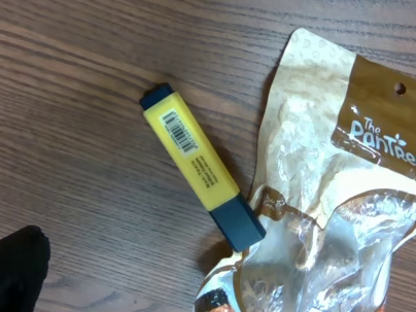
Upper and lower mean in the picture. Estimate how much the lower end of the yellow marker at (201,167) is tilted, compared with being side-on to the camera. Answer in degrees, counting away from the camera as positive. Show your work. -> Ends: lower (250,246); upper (153,89)
Axis, upper to lower (right, down, forward): [0.52, 0.84, 0.13]
Result: 9
